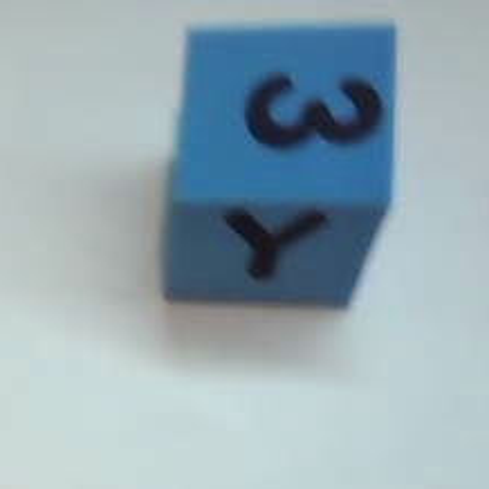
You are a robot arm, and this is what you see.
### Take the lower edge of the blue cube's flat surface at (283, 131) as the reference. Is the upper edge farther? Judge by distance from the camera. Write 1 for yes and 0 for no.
1

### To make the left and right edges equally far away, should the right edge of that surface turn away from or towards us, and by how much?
turn it towards us by 7 deg

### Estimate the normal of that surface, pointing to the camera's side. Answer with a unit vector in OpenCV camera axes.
x=0.08, y=-0.50, z=-0.87

